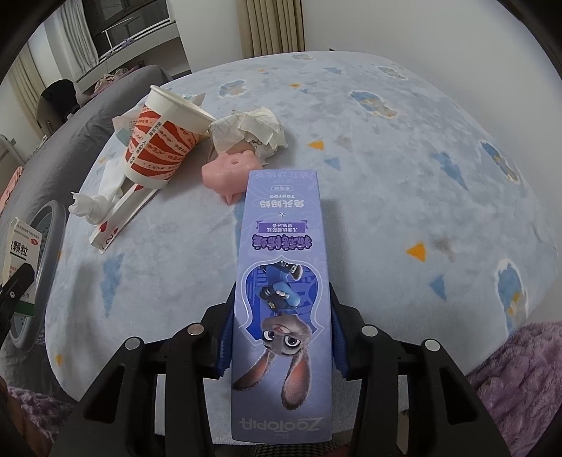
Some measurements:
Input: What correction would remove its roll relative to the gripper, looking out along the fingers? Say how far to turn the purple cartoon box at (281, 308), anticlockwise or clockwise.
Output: Turn it anticlockwise by 2 degrees
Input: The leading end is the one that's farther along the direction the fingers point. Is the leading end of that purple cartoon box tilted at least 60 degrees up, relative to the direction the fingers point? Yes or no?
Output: No
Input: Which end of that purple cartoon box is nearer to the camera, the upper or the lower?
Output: Lower
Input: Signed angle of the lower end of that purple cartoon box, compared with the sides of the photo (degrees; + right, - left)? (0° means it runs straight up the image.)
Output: -1
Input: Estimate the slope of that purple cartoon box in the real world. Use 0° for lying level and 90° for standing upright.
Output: 0 degrees
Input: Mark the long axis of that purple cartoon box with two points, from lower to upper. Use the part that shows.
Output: (277, 443) and (284, 169)
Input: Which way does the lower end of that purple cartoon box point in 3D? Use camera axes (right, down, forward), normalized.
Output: x=-0.03, y=0.85, z=-0.53
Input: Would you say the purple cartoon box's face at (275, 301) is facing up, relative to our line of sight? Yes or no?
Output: Yes
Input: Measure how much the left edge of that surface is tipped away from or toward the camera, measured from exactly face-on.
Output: Away by 3 degrees
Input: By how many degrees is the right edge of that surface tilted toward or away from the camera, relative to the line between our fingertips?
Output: Toward by 2 degrees
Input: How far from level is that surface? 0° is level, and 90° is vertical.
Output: 4 degrees
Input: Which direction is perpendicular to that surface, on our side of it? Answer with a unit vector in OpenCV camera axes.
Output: x=-0.03, y=-0.53, z=-0.85
